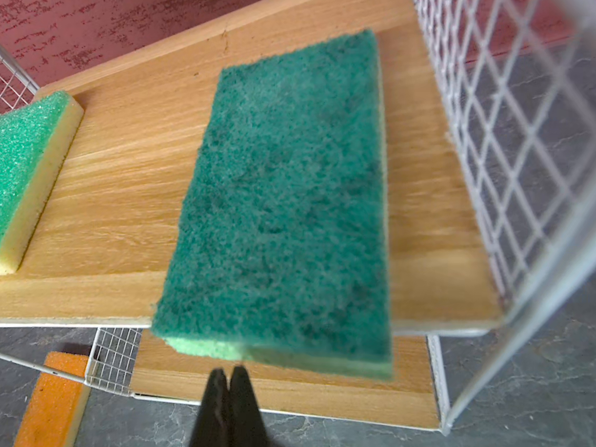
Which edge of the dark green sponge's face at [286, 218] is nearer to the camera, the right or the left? The right edge.
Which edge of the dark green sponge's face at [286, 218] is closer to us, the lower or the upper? The lower edge.
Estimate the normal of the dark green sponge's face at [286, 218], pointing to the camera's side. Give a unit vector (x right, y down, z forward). [-0.25, -0.51, -0.82]
